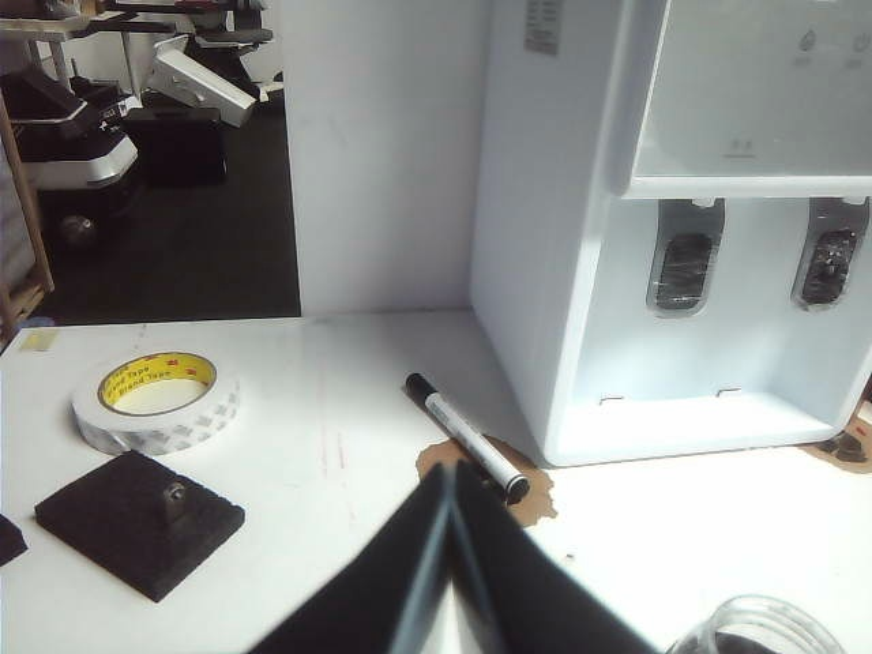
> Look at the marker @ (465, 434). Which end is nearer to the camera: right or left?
right
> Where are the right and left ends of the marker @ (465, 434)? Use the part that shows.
(526, 493) and (407, 378)
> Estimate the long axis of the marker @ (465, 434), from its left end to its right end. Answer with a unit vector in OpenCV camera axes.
[0.55, 0.44, -0.71]
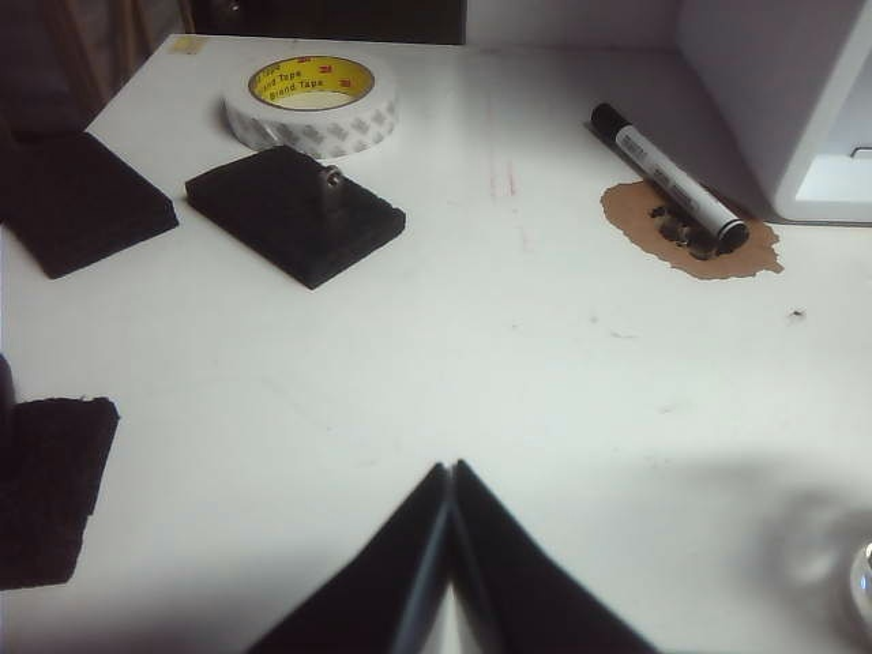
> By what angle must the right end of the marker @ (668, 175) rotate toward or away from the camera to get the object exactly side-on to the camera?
turn it away from the camera by 39 degrees
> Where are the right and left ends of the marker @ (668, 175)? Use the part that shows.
(744, 241) and (594, 110)
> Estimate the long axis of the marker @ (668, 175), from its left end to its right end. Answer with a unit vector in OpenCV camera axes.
[0.36, 0.68, -0.64]
